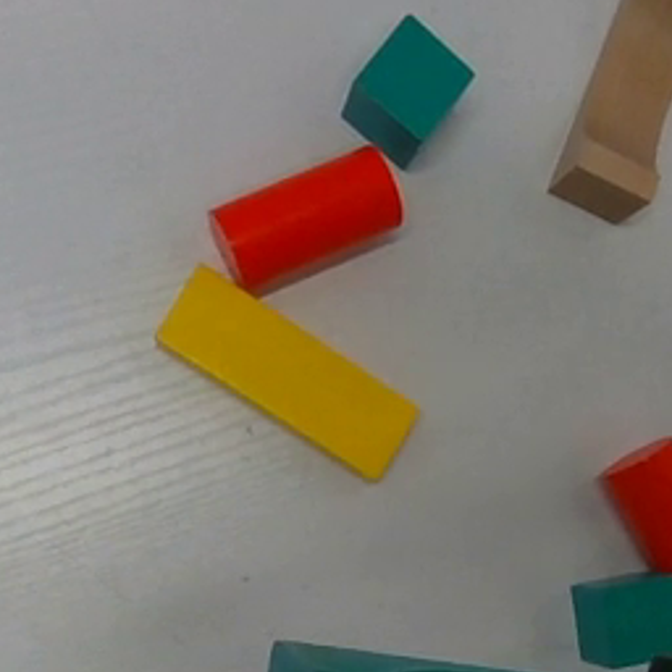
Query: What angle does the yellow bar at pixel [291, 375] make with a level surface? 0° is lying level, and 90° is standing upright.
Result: 0°
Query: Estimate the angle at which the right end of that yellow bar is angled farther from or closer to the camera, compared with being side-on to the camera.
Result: 0°
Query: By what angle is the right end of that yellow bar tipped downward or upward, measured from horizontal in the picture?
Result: down by 33°
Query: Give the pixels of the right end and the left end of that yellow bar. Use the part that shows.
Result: [400, 448] and [176, 300]
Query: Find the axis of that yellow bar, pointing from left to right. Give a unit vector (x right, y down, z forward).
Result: x=0.84, y=0.54, z=0.02
